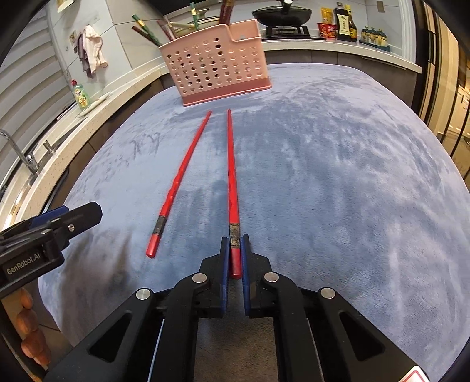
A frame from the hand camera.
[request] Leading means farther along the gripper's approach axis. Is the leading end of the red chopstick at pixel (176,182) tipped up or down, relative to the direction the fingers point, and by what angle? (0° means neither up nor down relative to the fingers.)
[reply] 39° up
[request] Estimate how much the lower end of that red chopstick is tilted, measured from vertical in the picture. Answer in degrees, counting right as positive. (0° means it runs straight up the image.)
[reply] -23
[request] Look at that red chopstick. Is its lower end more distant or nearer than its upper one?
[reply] Nearer
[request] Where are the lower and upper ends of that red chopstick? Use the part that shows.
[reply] (149,257) and (210,110)
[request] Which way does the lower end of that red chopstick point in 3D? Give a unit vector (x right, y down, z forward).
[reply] (-0.13, 0.78, -0.61)
